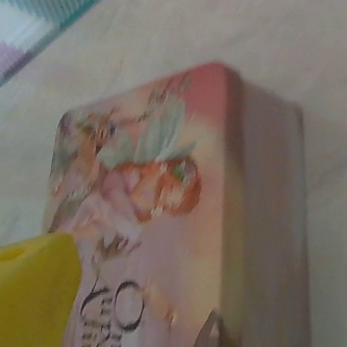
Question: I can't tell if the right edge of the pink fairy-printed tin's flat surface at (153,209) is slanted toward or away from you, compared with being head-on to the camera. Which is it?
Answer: toward me

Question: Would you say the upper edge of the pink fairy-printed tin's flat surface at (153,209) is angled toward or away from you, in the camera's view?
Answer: away from me

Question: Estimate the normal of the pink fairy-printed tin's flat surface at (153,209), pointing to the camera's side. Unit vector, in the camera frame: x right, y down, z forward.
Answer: (-0.74, -0.15, -0.65)

